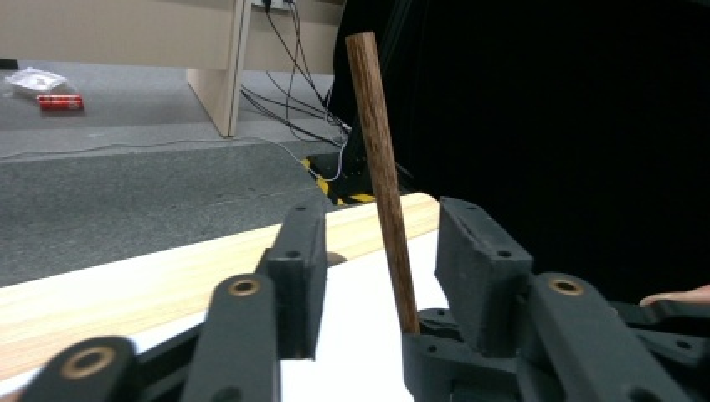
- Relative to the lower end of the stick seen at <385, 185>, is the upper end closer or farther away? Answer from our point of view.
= closer
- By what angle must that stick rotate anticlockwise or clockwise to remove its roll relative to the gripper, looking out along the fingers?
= turn it clockwise by 11°
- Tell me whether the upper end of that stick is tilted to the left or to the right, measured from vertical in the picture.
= left
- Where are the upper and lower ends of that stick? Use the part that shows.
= <360, 33> and <409, 333>
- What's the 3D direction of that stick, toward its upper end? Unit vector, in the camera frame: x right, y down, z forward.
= x=-0.18, y=-0.91, z=-0.37
